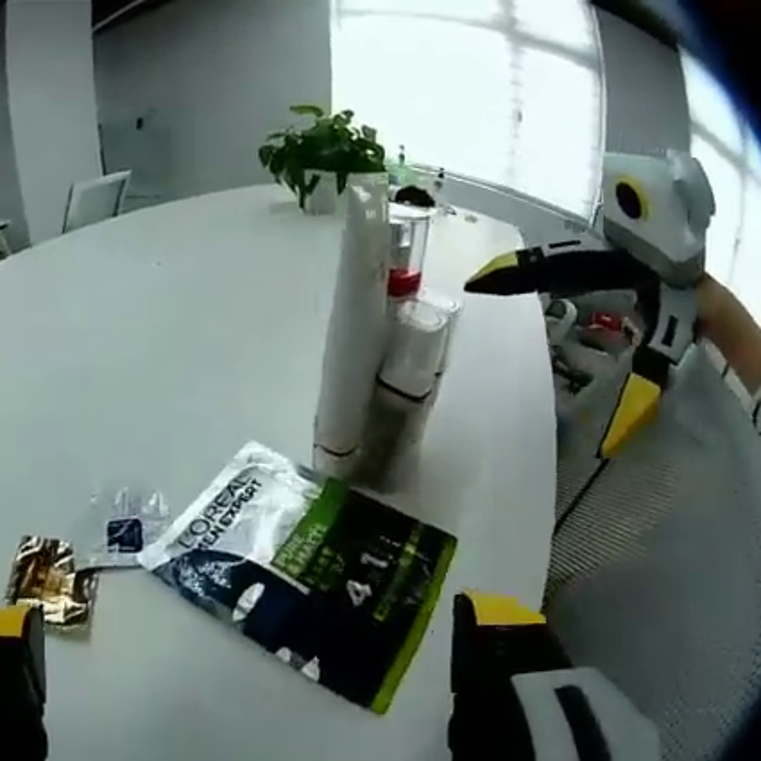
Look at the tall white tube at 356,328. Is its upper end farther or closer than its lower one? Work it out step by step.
Ends: upper 370,183; lower 331,474
Axis, lower to upper (right, down, forward): [0.19, -0.81, -0.55]
Result: Closer.
